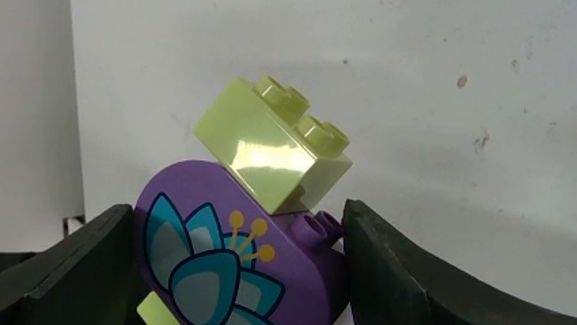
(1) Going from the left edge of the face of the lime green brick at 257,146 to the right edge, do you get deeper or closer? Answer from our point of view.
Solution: closer
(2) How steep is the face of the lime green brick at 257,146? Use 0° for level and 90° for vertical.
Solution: 35 degrees
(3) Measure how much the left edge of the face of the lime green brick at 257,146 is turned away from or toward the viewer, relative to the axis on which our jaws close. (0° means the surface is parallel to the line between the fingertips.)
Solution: away by 22 degrees
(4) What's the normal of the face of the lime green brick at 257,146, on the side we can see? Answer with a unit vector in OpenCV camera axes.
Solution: x=-0.33, y=-0.12, z=-0.94
